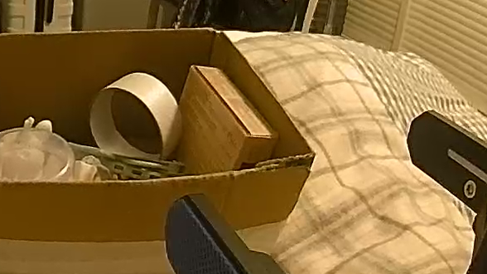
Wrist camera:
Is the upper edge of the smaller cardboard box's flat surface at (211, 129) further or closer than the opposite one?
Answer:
Further.
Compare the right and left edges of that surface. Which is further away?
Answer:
The left edge.
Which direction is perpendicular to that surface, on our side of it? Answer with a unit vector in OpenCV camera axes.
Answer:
(-0.79, -0.08, -0.61)
